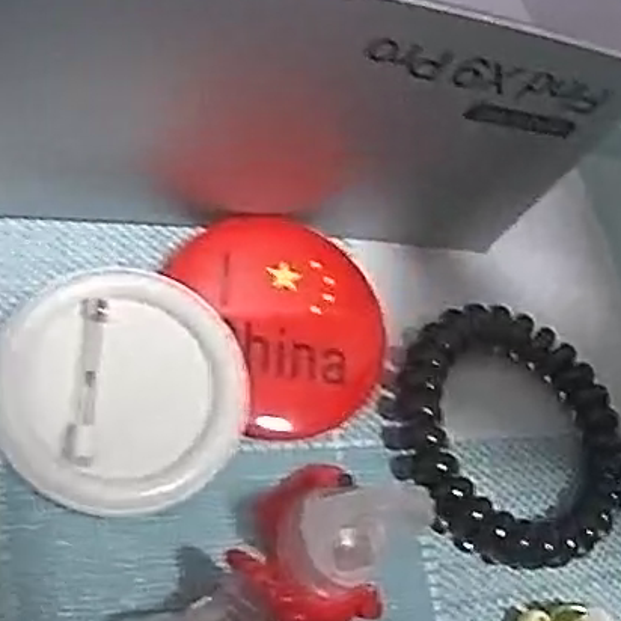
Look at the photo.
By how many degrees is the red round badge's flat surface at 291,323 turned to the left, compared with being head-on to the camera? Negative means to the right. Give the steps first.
Normal (right, down, forward): [0.34, -0.40, -0.85]
Result: -21

